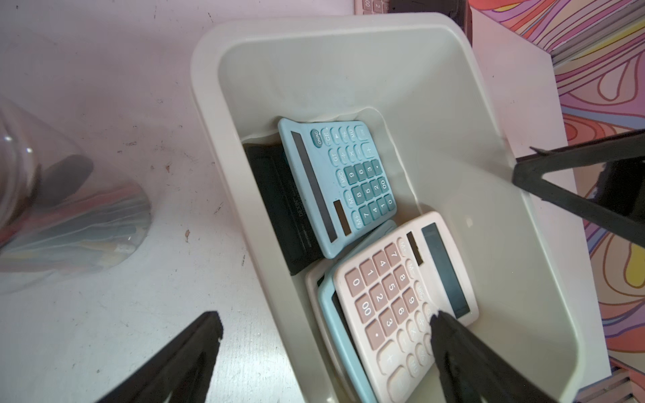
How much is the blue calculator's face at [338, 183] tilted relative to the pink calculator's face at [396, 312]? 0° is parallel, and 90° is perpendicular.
10 degrees
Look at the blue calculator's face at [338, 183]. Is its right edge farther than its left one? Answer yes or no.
Yes
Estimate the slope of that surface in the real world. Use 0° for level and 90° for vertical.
15 degrees
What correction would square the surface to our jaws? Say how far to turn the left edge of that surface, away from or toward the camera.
Turn it away from the camera by 37 degrees
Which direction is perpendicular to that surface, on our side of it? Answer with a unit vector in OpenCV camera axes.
x=0.60, y=-0.21, z=-0.77
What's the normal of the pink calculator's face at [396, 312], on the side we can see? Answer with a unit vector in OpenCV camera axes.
x=0.46, y=-0.22, z=-0.86
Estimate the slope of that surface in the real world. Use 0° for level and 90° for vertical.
6 degrees
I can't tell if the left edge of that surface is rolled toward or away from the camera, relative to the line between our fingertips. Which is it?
Toward
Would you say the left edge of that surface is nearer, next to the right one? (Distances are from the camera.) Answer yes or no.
Yes
